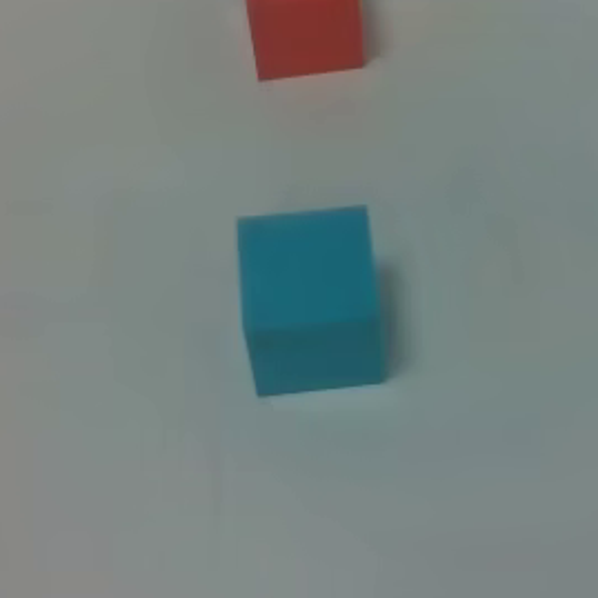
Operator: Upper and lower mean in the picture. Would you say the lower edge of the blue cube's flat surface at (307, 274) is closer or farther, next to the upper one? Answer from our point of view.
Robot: Closer.
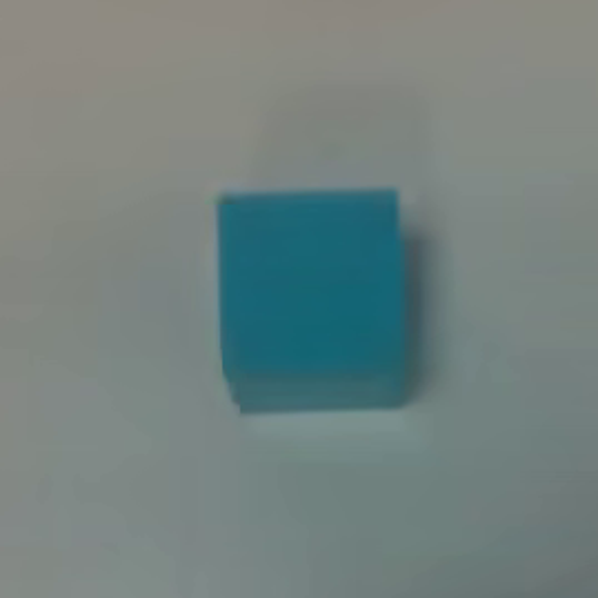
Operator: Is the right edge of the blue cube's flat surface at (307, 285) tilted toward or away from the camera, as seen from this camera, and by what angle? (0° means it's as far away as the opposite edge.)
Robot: Toward by 3 deg.
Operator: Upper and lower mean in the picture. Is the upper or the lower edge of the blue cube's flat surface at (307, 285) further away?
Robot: Upper.
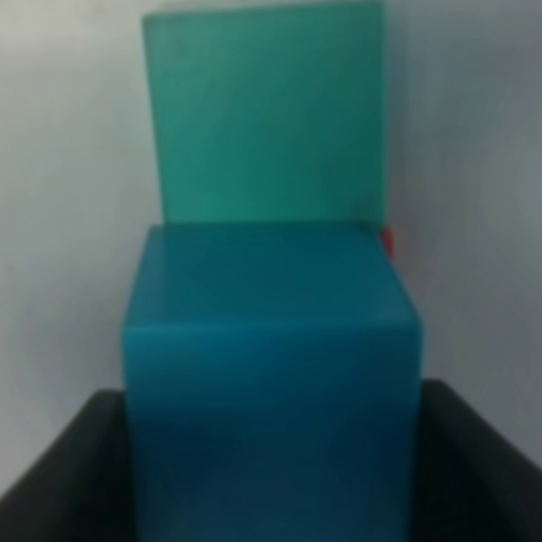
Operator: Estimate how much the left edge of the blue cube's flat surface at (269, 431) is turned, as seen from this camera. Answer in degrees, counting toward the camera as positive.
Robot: 4
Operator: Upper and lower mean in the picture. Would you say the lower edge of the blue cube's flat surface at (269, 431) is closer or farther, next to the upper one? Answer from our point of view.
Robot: Farther.
